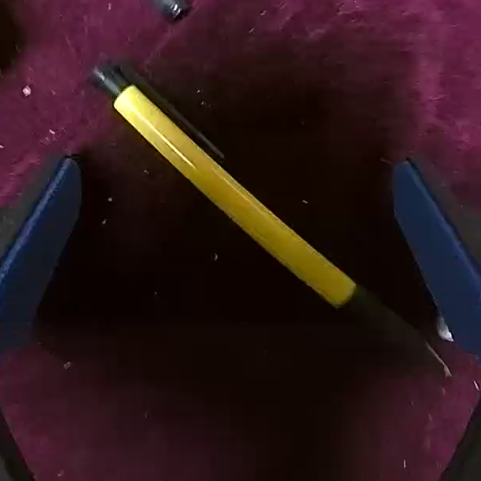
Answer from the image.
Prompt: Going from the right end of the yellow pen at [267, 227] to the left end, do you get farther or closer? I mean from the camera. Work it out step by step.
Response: Ends: left [97, 67]; right [449, 369]
Axis, right to left (right, down, forward): x=-0.74, y=-0.66, z=-0.16
Result: Closer

